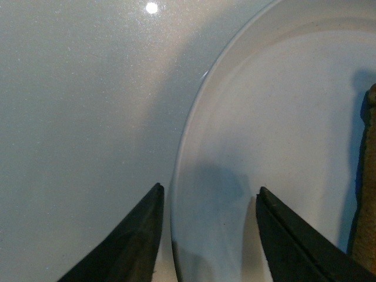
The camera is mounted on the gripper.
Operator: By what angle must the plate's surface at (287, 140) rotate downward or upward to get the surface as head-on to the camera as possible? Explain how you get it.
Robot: Normal (right, down, forward): x=0.18, y=-0.06, z=-0.98
Result: turn it 4 degrees down
